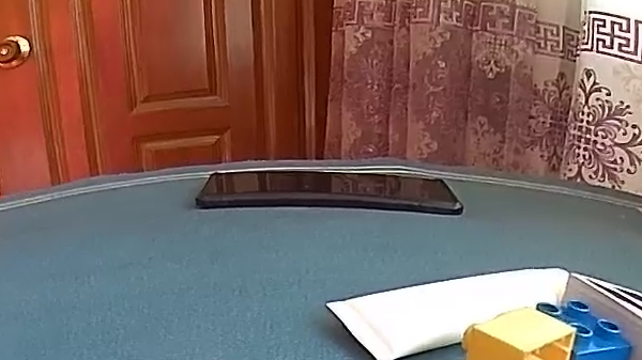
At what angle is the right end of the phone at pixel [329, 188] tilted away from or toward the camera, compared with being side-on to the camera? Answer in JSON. {"direction": "none", "degrees": 0}
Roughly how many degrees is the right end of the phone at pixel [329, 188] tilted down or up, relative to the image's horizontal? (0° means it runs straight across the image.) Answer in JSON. {"direction": "down", "degrees": 2}
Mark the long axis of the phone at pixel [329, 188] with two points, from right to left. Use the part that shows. [462, 199] and [195, 189]
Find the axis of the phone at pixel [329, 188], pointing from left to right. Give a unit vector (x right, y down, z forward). x=1.00, y=0.03, z=-0.02
